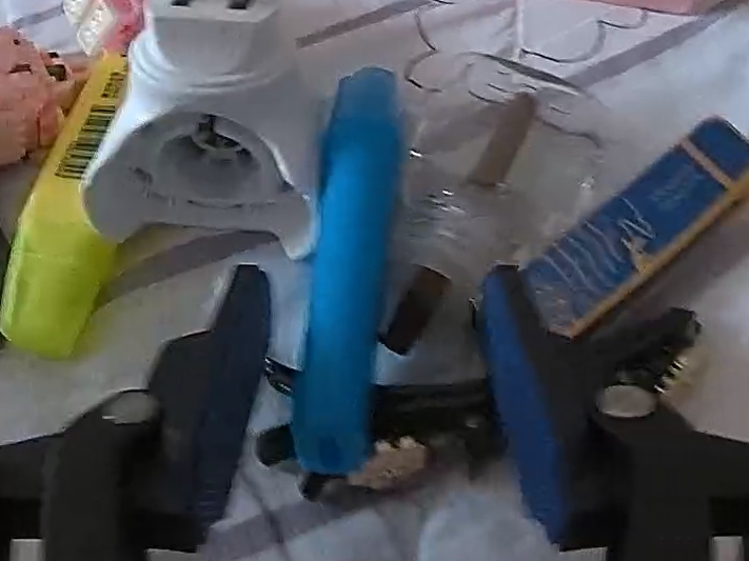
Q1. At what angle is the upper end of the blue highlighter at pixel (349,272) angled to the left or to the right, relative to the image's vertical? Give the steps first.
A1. Ends: upper (373,67); lower (326,475)
Result: 7 degrees right.

